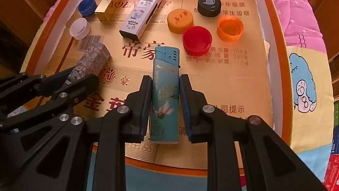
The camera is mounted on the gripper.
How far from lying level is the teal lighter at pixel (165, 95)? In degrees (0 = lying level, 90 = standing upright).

2°

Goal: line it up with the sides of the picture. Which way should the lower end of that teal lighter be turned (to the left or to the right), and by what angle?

turn it 2° right

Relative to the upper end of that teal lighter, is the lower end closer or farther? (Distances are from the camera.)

closer

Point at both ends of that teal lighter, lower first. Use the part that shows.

(163, 143) and (167, 46)

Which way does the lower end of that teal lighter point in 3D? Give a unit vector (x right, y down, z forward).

(-0.03, 0.99, -0.16)

